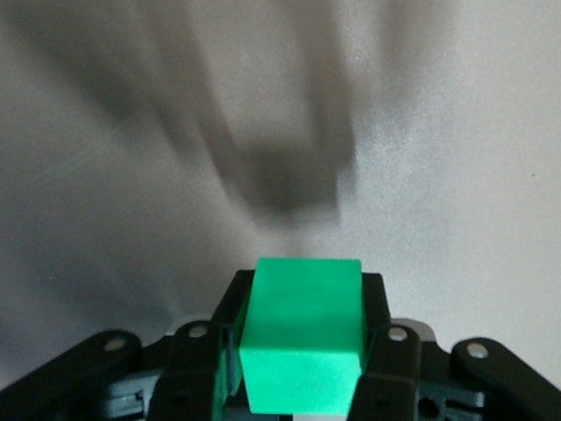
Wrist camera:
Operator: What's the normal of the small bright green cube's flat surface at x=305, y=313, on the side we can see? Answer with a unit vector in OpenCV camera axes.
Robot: [-0.06, -0.74, -0.67]
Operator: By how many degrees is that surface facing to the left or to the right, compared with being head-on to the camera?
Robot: To the left by 2°.
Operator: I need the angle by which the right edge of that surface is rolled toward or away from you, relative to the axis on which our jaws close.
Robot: Away from me by 2°.
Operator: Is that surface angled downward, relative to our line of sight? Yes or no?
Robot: No.
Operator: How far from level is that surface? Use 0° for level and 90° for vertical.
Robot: 88°.
